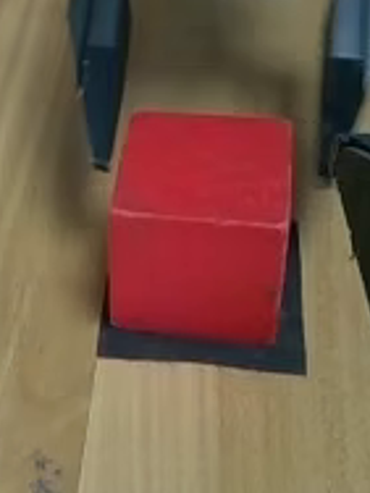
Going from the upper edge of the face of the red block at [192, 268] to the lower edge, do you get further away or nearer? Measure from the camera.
further away
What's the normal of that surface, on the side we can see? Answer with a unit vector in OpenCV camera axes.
(-0.09, 0.64, -0.76)
